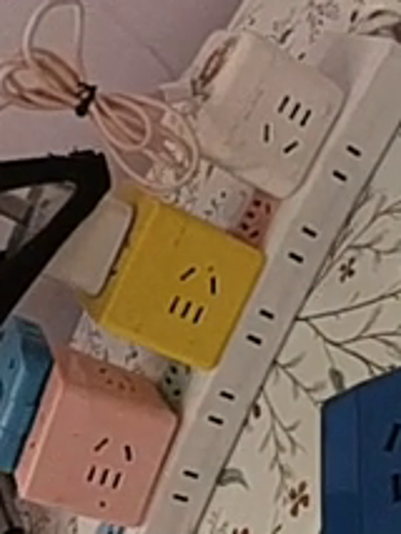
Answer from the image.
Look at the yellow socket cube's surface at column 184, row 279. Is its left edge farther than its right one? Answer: nope
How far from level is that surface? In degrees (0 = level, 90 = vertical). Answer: 87 degrees
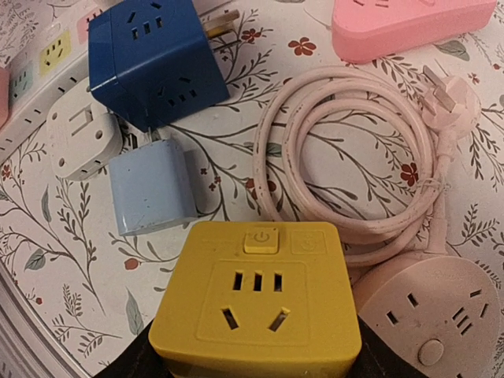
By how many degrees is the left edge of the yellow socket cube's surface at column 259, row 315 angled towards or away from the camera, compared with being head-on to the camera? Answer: 0 degrees
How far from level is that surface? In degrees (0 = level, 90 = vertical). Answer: 47 degrees
